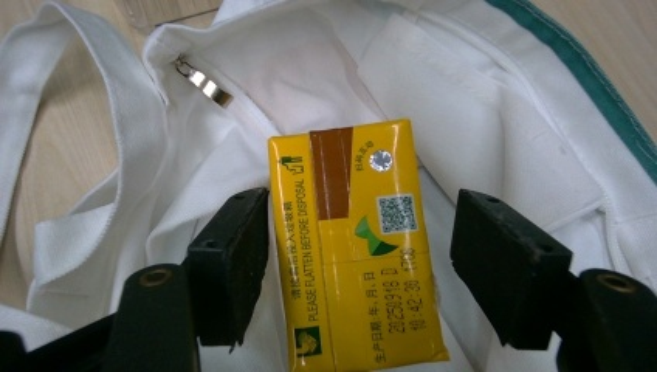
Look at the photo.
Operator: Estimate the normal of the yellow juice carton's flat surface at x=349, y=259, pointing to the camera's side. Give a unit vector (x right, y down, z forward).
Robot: x=-0.02, y=-0.17, z=-0.98
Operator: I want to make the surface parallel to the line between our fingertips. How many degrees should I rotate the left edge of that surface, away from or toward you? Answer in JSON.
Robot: {"turn": "toward", "degrees": 1}
